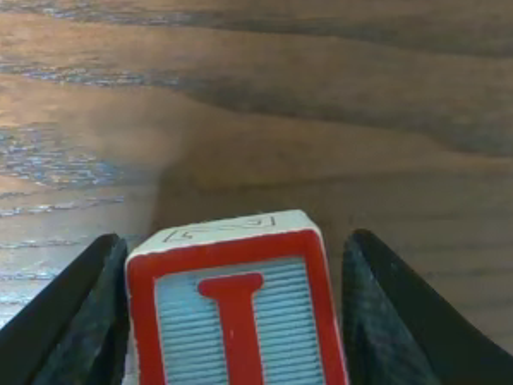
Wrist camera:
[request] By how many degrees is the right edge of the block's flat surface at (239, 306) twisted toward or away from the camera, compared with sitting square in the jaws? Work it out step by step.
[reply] Normal (right, down, forward): (0.01, 0.06, -1.00)
Line between the fingertips: (1.00, 0.00, 0.05)
Result: toward the camera by 2°
